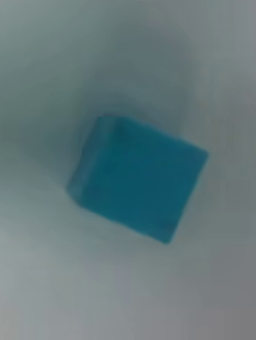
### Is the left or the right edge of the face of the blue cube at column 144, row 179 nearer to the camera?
left

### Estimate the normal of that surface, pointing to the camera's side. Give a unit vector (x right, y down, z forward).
x=0.19, y=0.12, z=-0.97

